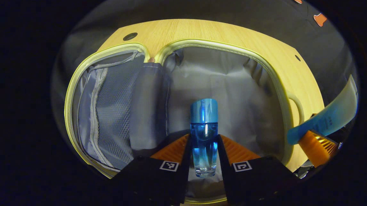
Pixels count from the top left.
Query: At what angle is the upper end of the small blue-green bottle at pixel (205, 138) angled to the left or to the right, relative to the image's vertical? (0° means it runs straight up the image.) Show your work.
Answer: Ends: upper (204, 98); lower (206, 177)
Result: To the left by 2°
